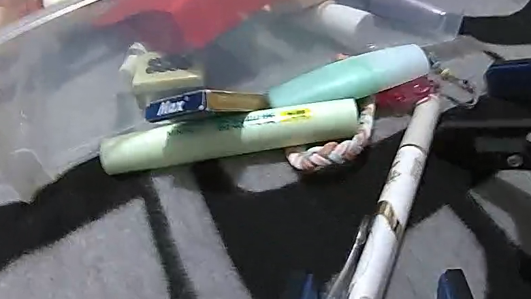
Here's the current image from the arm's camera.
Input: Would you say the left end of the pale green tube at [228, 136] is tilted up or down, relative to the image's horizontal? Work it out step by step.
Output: Ends: left [100, 158]; right [358, 118]
Result: down
